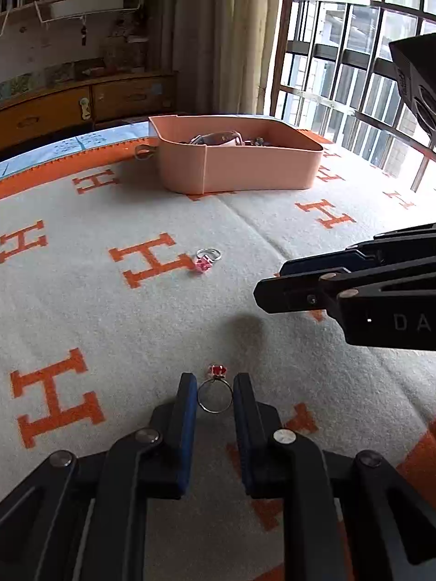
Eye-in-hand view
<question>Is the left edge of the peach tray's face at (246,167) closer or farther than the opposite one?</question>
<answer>Closer.</answer>
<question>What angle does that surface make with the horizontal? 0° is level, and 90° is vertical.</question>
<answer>89°.</answer>
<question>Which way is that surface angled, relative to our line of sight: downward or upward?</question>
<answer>Down.</answer>
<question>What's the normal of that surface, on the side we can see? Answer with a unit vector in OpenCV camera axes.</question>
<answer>[0.31, 0.72, -0.63]</answer>
